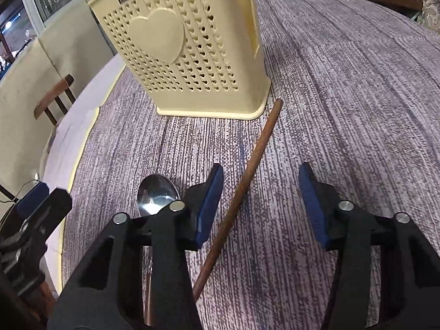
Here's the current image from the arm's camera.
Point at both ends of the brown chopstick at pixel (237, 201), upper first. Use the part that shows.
(280, 98) and (192, 300)
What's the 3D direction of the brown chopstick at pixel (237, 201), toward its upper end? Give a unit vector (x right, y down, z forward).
x=0.43, y=-0.86, z=0.28
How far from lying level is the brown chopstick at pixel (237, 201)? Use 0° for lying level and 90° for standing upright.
1°.
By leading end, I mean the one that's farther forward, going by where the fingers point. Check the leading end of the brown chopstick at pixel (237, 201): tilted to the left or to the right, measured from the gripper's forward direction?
Right.
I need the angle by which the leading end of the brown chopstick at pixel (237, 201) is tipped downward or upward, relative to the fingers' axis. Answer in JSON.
{"direction": "up", "degrees": 39}
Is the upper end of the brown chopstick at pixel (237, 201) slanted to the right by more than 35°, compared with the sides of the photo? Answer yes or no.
No.
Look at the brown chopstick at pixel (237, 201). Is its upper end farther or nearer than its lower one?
Farther.
